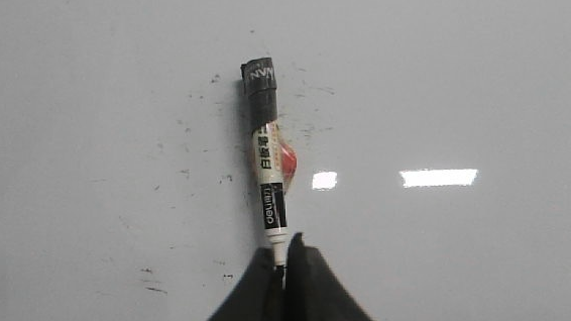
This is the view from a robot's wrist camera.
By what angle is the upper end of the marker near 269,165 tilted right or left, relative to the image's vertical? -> Left by 6°
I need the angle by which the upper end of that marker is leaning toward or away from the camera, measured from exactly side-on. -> Away from the camera by 5°
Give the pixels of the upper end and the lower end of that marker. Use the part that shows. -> 258,58 and 280,272
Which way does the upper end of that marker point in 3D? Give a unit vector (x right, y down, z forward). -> x=-0.10, y=-0.99, z=0.08
